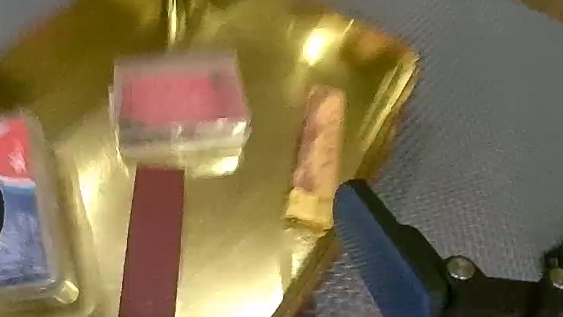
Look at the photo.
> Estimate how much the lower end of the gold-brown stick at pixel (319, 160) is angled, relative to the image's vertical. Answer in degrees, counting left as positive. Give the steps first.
Ends: lower (304, 233); upper (331, 87)
Result: 10
